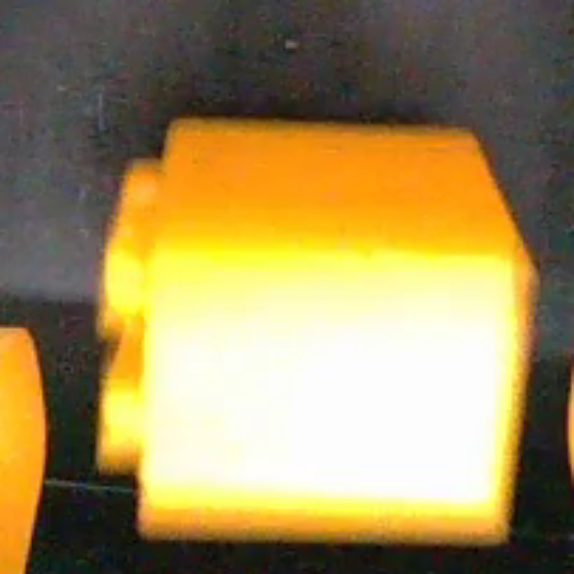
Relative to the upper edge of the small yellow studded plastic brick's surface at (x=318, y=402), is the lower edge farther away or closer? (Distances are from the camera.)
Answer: Farther away.
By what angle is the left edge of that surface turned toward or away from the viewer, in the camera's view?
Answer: 3° toward the viewer.
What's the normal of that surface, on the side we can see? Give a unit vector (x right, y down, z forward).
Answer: (0.02, 0.26, -0.96)
